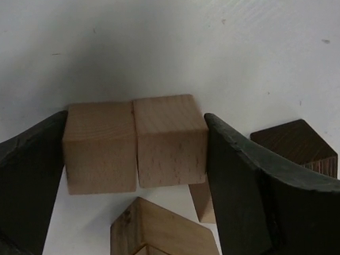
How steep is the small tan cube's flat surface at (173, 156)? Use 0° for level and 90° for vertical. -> 8 deg
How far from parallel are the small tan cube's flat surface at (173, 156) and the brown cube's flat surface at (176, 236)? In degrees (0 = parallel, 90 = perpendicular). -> 84 deg
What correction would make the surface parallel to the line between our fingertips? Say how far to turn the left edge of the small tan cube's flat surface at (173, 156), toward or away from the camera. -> Turn it away from the camera by 5 deg
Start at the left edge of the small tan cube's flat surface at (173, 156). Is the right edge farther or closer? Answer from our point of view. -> Farther
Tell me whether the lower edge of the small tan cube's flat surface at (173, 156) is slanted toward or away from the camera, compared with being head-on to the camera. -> Away
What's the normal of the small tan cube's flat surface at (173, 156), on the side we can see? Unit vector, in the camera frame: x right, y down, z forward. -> (0.14, 0.46, -0.88)
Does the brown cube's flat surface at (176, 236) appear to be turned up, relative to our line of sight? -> Yes
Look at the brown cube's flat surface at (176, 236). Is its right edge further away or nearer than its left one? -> Further away
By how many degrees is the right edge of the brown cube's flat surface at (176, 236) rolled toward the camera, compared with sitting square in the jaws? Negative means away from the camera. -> -37
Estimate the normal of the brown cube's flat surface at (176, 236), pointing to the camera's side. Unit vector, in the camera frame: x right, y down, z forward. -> (0.62, -0.69, -0.37)
